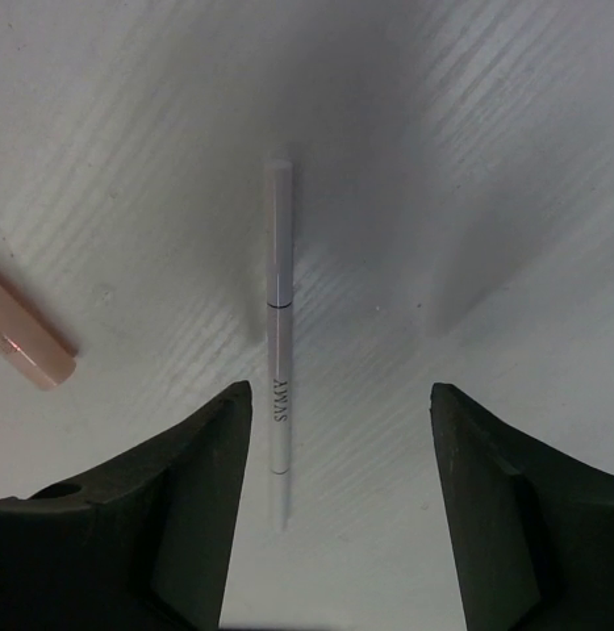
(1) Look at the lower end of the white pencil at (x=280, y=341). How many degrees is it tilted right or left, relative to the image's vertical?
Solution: 1° right.
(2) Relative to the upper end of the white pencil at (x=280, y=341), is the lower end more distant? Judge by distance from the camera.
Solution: Yes.
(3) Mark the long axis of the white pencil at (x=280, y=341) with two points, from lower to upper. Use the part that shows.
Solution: (x=282, y=529) and (x=278, y=158)
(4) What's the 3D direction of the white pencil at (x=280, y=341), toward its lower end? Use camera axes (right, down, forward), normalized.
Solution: (-0.02, 0.81, 0.59)
